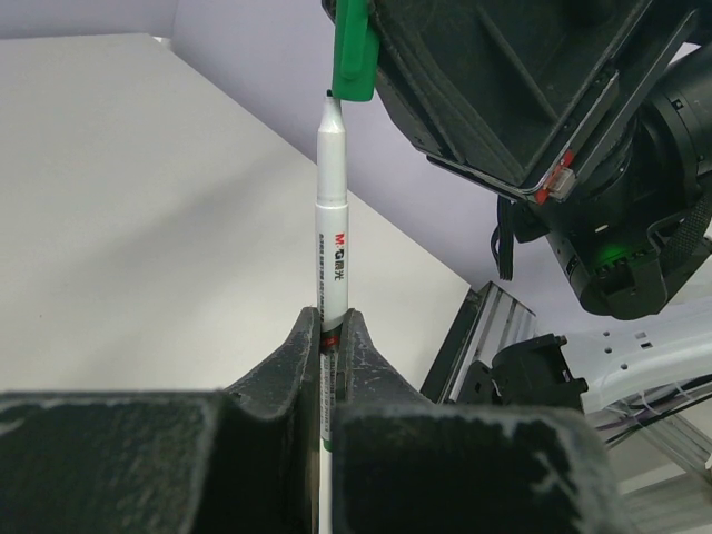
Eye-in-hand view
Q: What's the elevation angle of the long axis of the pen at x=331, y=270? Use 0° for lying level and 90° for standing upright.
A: 56°
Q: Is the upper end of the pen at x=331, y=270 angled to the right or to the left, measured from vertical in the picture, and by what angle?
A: 1° to the right
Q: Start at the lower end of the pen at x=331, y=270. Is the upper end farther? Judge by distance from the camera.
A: no
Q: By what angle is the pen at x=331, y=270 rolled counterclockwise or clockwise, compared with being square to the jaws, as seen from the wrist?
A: 3° clockwise
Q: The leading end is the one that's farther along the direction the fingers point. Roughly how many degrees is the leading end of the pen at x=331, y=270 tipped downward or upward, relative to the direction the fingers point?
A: 61° upward
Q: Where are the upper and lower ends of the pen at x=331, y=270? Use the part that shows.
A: x=335, y=91 and x=328, y=450
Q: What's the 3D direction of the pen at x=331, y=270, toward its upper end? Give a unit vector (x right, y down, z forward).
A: x=0.04, y=-0.94, z=-0.35
